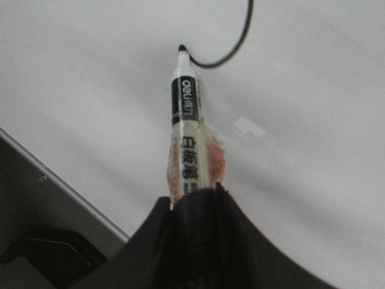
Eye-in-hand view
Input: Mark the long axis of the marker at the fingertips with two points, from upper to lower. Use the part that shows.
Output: x=183, y=45 and x=189, y=202
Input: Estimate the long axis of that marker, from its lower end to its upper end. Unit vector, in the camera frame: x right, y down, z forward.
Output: (-0.04, -0.86, 0.51)
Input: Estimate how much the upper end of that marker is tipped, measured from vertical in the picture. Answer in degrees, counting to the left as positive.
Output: 2
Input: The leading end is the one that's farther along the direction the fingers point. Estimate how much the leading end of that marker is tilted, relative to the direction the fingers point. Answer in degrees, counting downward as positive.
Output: -37
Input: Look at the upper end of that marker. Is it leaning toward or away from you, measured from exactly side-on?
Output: Away from me.
